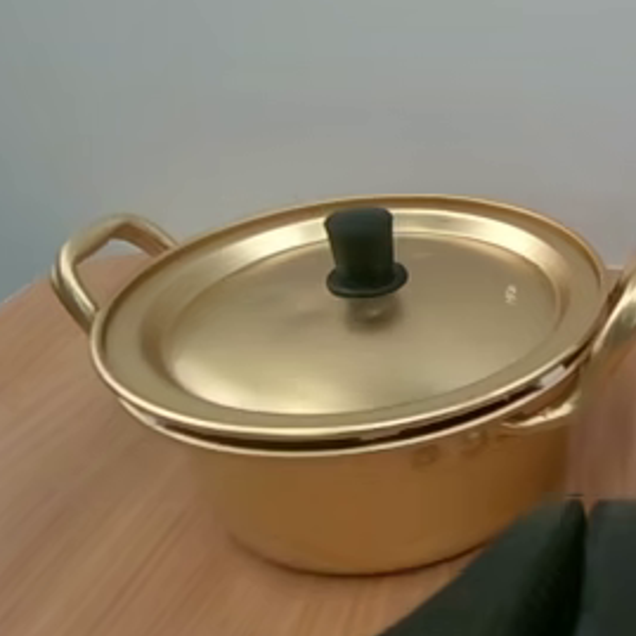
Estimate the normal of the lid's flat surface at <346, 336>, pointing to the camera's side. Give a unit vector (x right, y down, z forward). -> x=-0.17, y=-0.86, z=-0.47
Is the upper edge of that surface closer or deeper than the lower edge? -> deeper
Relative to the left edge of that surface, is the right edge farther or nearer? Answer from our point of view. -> nearer
